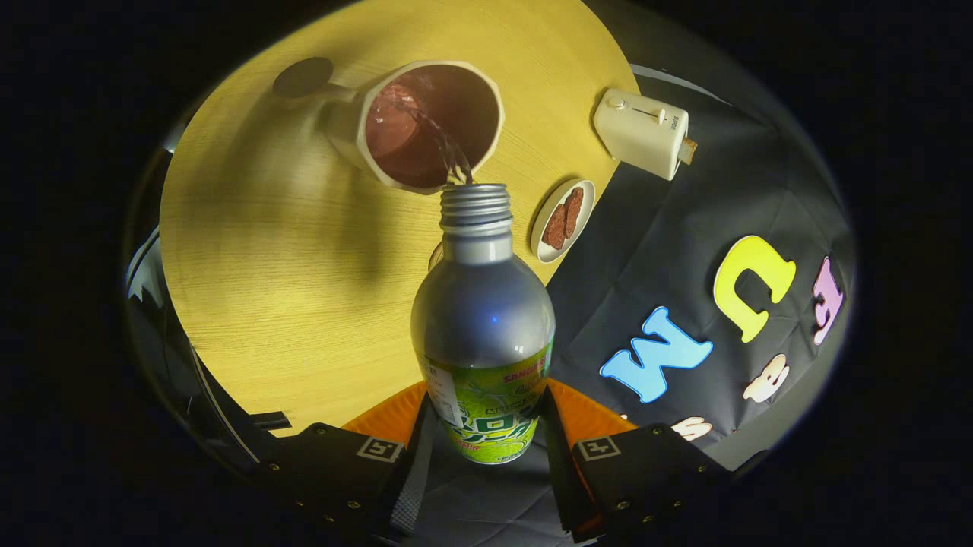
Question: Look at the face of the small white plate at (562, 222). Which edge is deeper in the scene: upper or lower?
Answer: the lower edge

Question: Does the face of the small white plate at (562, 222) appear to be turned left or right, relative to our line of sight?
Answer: right

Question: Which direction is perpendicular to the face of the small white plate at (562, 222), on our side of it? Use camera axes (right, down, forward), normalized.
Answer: [0.66, 0.52, -0.54]

